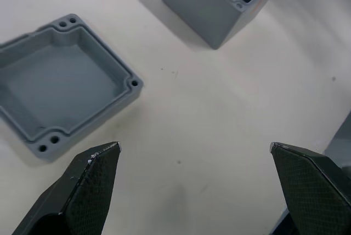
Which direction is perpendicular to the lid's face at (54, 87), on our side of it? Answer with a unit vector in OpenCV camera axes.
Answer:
x=0.29, y=-0.43, z=-0.86
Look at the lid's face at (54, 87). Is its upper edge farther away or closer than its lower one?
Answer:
farther away
